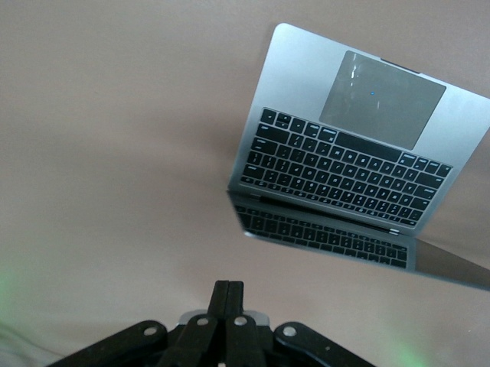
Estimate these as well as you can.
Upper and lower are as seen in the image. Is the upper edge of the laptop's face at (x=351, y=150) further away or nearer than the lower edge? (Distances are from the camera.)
nearer

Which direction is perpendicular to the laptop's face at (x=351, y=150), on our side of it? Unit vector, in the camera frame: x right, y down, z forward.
x=0.05, y=0.42, z=-0.91

